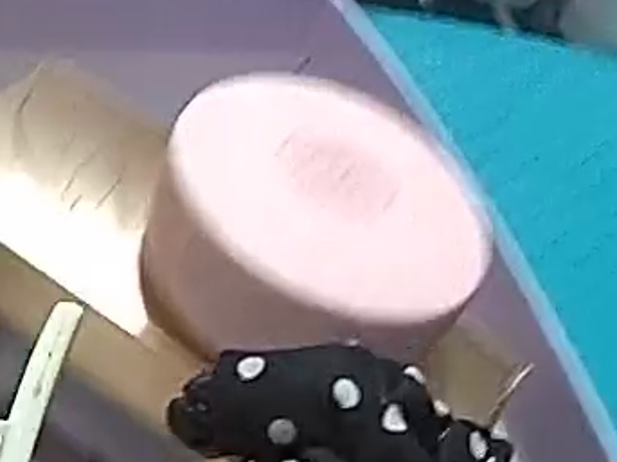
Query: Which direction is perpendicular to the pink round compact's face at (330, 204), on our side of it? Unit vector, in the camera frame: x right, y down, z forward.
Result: x=0.36, y=-0.67, z=-0.65
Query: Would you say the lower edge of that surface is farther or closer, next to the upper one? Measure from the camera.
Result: Closer
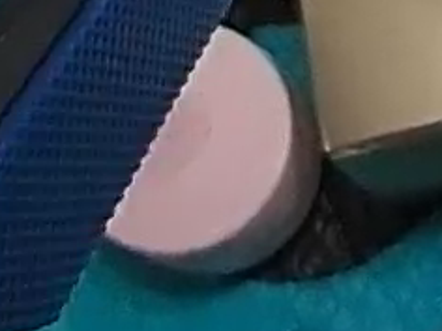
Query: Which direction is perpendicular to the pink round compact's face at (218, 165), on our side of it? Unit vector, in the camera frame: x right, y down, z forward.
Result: x=-0.46, y=-0.26, z=-0.85
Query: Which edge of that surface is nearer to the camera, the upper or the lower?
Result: The lower edge
